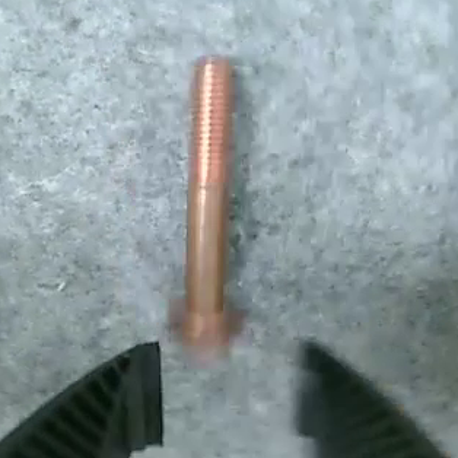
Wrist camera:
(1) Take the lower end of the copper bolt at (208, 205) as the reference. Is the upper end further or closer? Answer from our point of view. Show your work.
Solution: Ends: upper (214, 57); lower (202, 347)
Axis, lower to upper (right, down, forward): (0.05, -0.93, -0.37)
Result: Closer
